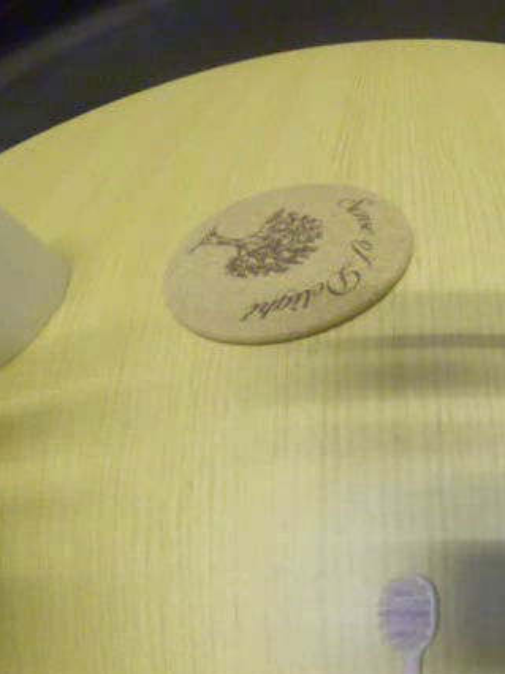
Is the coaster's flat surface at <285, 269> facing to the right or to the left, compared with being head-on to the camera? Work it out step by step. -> Normal (right, down, forward): x=-0.29, y=-0.53, z=-0.79
Result: To the left.
